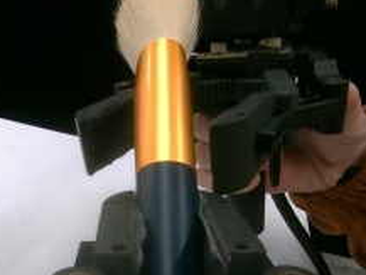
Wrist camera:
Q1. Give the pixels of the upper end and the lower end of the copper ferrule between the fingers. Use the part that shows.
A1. (162, 39) and (165, 169)

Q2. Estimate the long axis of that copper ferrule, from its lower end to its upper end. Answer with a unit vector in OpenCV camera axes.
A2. [-0.05, -0.83, 0.56]

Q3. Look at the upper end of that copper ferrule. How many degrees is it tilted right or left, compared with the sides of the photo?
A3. 1° left

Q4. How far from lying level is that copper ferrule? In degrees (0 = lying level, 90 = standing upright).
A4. 38°

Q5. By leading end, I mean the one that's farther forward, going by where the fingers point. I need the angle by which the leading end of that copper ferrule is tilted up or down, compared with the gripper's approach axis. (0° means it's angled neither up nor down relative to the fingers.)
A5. 48° up

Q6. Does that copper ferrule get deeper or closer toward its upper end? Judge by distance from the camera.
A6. Deeper

